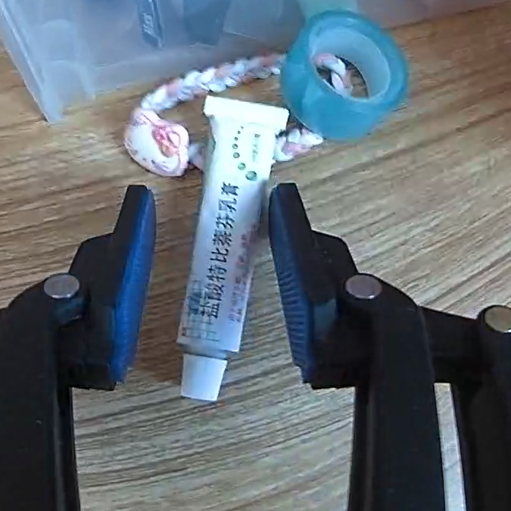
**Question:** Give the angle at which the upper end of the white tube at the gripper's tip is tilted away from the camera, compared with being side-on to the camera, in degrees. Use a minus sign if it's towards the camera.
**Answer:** 1

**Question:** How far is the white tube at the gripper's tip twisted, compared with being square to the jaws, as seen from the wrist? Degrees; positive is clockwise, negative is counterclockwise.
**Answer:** 11

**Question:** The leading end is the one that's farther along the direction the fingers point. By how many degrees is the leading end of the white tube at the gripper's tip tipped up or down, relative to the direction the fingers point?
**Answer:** 54 degrees up

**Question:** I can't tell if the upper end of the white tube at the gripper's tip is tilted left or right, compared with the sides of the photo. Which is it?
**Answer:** Right

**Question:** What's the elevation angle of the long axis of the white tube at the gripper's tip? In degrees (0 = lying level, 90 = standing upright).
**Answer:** 14 degrees

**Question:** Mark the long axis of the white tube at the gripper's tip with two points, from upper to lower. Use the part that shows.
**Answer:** x=246, y=100 and x=200, y=400

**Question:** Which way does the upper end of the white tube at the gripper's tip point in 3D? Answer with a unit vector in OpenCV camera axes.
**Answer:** (0.13, -0.99, 0.01)

